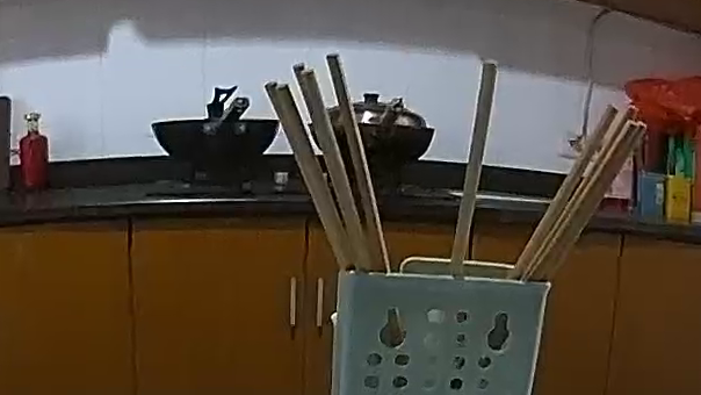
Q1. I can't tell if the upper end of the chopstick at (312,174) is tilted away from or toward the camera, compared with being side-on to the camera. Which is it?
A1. toward

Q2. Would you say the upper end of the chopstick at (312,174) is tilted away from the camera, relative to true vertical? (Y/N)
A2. N

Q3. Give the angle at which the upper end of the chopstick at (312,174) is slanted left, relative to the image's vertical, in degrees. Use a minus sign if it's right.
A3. 21

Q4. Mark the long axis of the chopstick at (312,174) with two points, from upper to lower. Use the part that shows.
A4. (274,80) and (347,268)

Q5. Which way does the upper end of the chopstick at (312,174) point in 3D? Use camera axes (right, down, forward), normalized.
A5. x=-0.30, y=-0.88, z=-0.36

